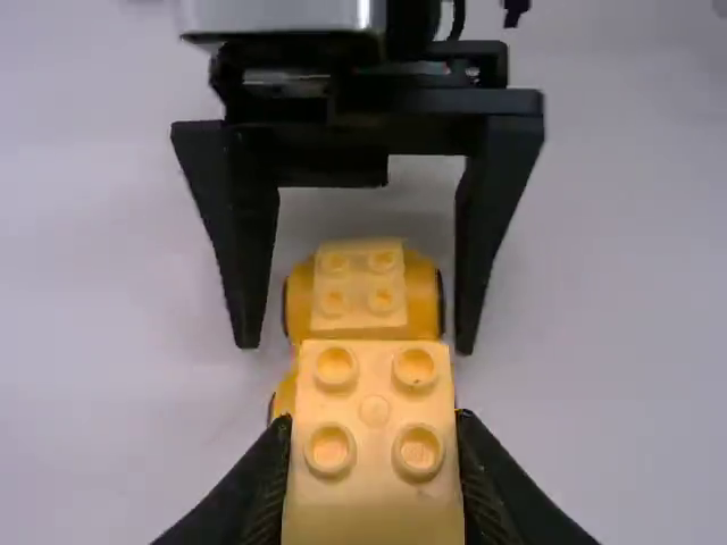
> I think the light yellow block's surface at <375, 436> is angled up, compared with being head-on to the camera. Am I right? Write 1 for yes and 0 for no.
1
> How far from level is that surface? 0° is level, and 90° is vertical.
5 degrees
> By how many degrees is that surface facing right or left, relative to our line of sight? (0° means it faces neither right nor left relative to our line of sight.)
2 degrees right
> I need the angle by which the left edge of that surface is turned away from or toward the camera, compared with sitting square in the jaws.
2 degrees toward
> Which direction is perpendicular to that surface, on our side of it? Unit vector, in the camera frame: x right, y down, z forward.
[0.01, -0.57, -0.82]
